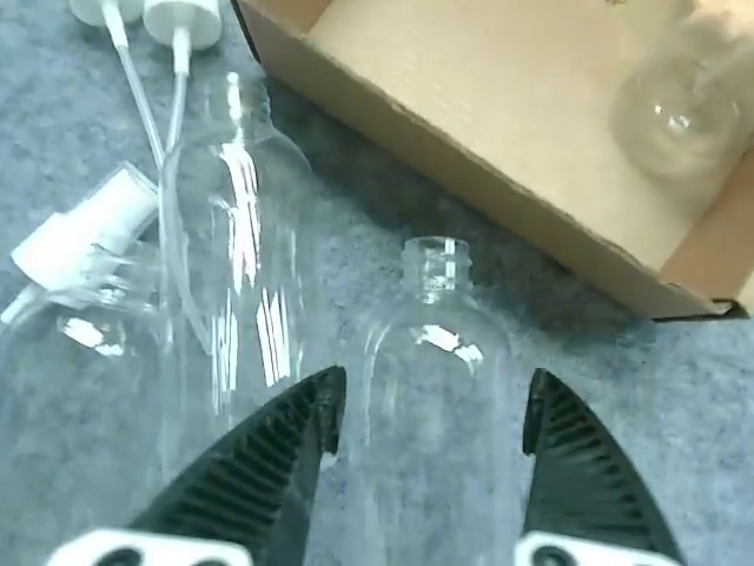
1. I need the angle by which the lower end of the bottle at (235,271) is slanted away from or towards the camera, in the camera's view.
11 deg towards
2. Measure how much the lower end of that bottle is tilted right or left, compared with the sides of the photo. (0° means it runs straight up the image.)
3 deg left
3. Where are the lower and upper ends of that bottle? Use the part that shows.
(222,469) and (246,73)
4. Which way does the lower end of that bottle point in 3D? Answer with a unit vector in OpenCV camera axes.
x=-0.02, y=0.99, z=-0.16
